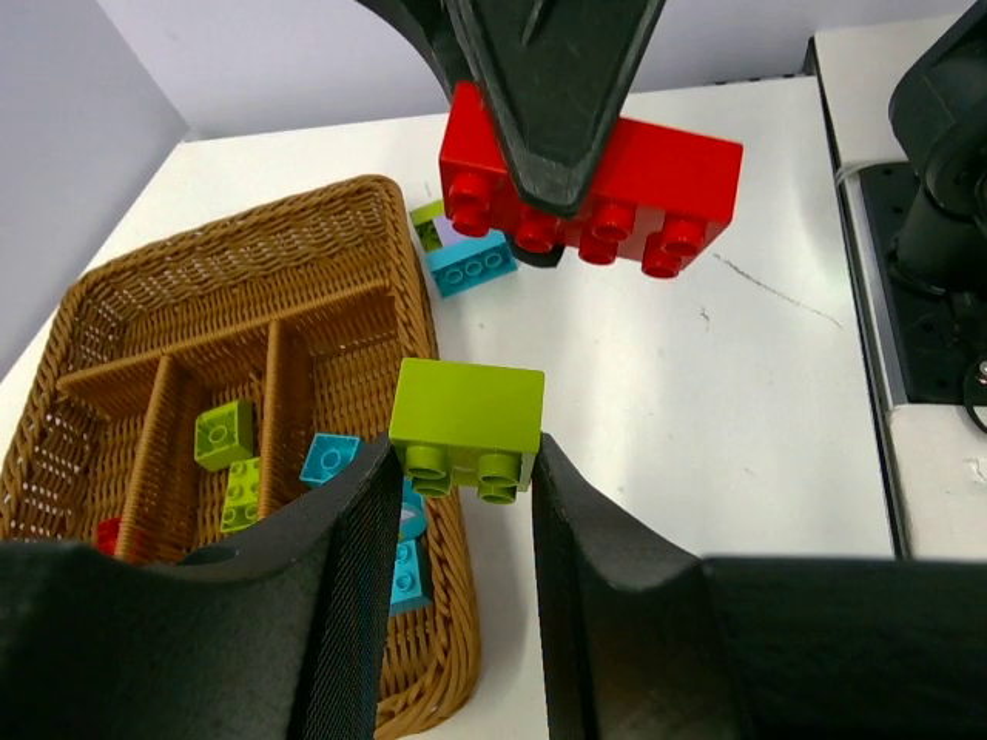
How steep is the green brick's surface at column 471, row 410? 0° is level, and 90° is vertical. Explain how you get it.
Normal (right, down, forward): x=0.06, y=-0.41, z=-0.91
Up: x=-0.21, y=-0.57, z=-0.79
Result: 19°.

